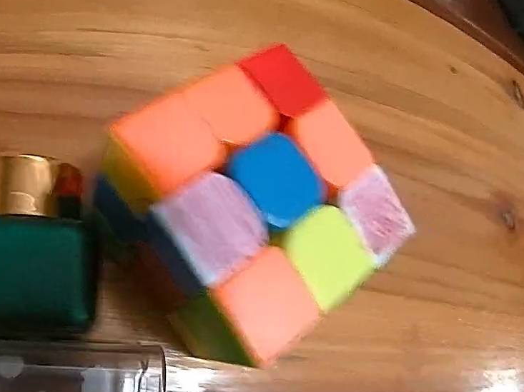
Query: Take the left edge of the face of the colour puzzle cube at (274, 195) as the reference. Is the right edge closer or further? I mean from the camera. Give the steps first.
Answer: Normal (right, down, forward): (0.40, -0.31, -0.86)
Result: Further
